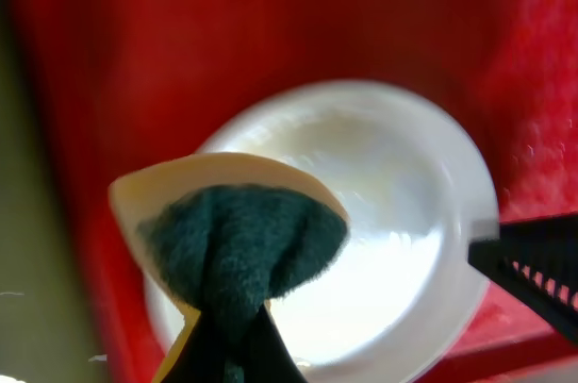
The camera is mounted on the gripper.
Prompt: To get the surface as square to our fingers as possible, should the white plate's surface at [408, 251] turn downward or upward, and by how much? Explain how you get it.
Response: Normal (right, down, forward): x=0.25, y=0.31, z=-0.91
Fingers: x=-0.13, y=-0.44, z=0.89
Result: turn it down by 8 degrees

